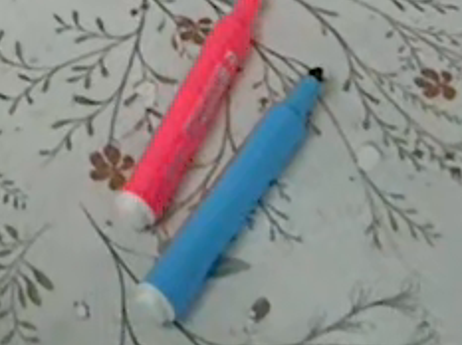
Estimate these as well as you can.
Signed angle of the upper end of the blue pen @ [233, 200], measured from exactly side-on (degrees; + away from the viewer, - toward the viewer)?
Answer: 29
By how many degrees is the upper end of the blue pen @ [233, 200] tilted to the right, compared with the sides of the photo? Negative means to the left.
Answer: 35
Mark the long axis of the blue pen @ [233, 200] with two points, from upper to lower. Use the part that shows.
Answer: [321, 76] and [145, 325]
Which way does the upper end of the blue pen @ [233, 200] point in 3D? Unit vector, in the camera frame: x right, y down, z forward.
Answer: x=0.53, y=-0.69, z=0.49
